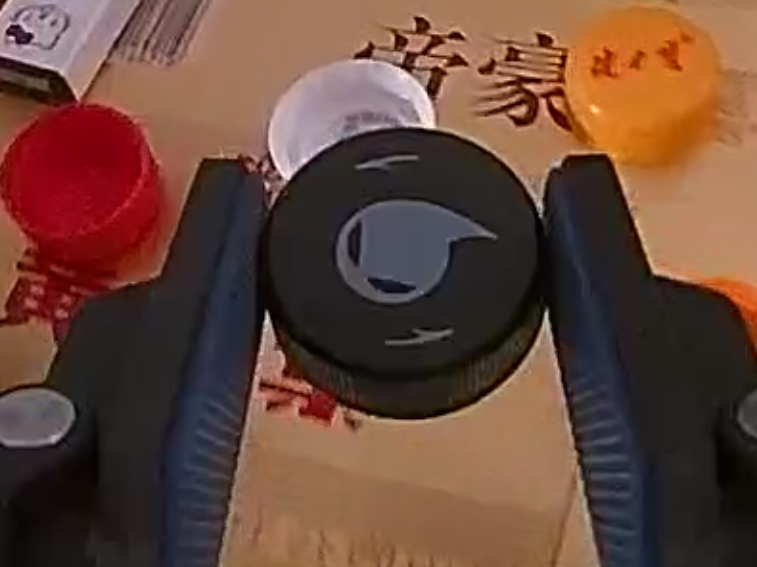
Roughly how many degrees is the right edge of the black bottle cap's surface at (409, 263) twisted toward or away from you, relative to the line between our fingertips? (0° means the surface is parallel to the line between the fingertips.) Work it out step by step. Normal (right, down, forward): (-0.05, -0.37, -0.93)
Line between the fingertips: (1.00, 0.01, -0.02)
Result: toward by 2°
